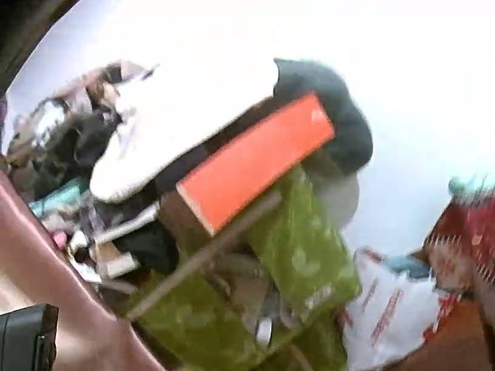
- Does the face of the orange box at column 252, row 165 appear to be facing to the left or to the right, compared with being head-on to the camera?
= right
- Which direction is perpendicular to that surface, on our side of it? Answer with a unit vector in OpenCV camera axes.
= x=0.39, y=-0.25, z=-0.89
